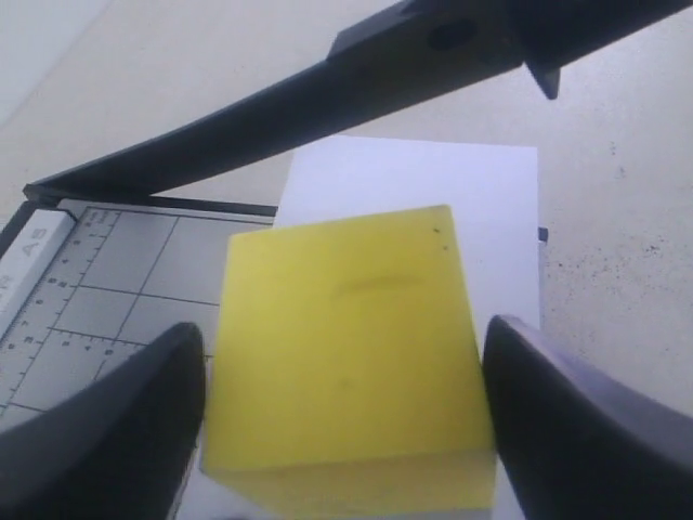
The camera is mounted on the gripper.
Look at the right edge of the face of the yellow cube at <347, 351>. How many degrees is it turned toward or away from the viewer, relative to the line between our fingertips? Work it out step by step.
Normal (right, down, forward): x=-0.16, y=-0.61, z=-0.78
Line between the fingertips: x=1.00, y=0.00, z=0.01
Result: toward the viewer by 10°

